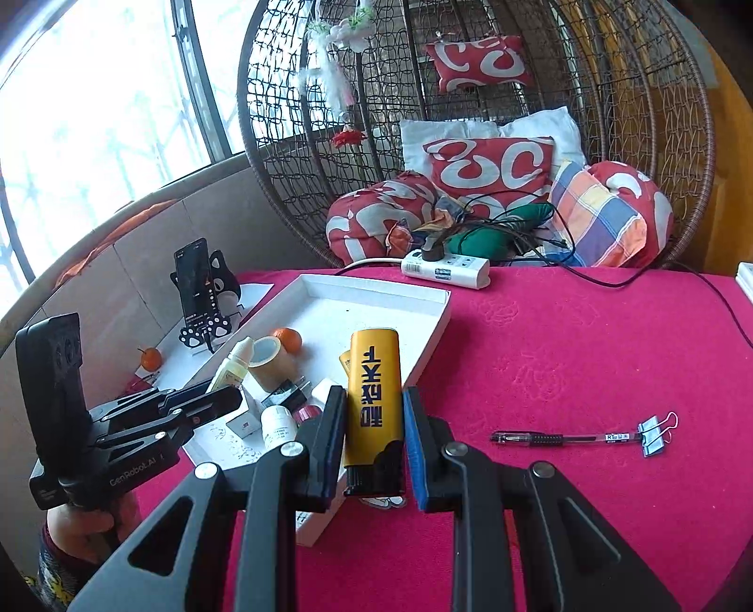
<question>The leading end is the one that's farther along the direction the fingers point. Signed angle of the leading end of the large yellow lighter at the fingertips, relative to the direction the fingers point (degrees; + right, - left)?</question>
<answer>0</answer>
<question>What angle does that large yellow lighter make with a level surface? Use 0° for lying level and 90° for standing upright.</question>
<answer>11 deg.</answer>
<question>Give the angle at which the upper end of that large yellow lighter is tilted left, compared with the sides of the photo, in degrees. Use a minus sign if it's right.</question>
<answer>0</answer>
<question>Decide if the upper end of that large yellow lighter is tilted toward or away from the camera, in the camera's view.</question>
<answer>Away.</answer>
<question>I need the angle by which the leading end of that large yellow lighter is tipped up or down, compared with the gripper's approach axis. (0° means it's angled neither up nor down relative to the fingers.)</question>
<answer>Up by 35 deg.</answer>
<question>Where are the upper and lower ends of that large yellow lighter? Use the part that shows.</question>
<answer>(373, 328) and (373, 497)</answer>
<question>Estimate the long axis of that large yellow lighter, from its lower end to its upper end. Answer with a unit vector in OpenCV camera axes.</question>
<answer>[-0.01, -0.74, 0.68]</answer>
